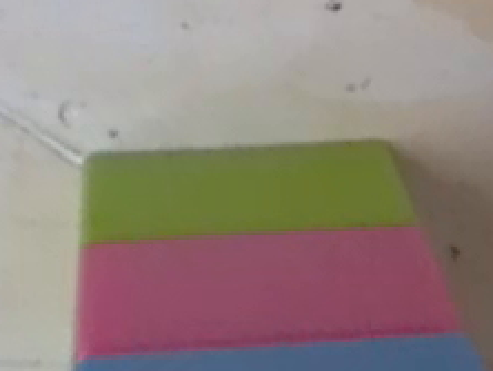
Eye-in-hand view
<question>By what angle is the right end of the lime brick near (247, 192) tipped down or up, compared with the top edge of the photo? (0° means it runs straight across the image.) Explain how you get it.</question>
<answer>Ends: right (415, 184); left (79, 199)
Result: up by 3 degrees</answer>
